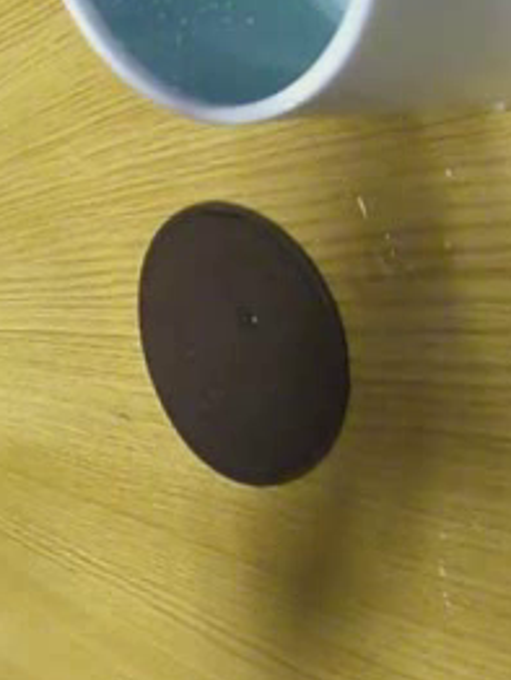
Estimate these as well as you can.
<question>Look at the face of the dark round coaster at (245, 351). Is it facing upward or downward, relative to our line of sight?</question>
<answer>Down</answer>
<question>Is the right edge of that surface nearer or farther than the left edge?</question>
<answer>Nearer</answer>
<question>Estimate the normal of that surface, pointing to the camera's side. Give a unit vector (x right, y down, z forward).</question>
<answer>(-0.68, 0.20, -0.71)</answer>
